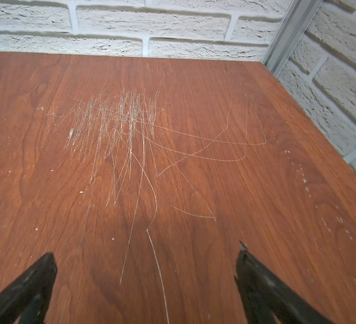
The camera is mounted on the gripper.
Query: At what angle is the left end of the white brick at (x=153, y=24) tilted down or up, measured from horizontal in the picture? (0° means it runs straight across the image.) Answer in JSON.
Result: {"direction": "up", "degrees": 4}
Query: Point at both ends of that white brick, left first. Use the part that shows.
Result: (x=77, y=19) and (x=226, y=30)
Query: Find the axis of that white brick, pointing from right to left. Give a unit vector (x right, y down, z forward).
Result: x=-0.97, y=0.00, z=-0.24
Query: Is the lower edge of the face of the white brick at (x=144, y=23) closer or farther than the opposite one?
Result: farther
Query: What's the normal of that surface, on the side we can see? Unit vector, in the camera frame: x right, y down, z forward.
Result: x=0.15, y=0.79, z=-0.59
